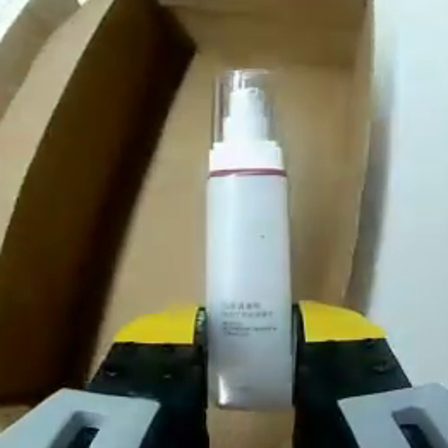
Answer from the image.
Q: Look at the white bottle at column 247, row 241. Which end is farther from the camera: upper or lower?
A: Upper
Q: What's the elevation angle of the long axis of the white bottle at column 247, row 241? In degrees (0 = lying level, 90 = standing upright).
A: 1°
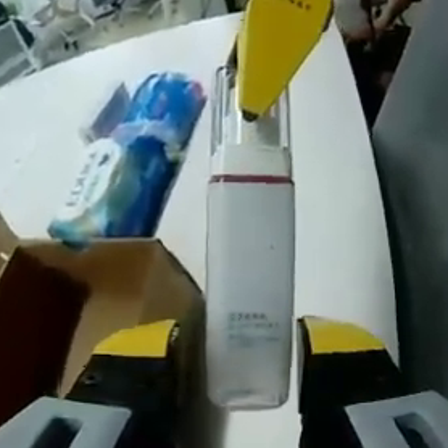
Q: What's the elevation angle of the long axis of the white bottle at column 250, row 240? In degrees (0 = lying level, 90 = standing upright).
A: 34°
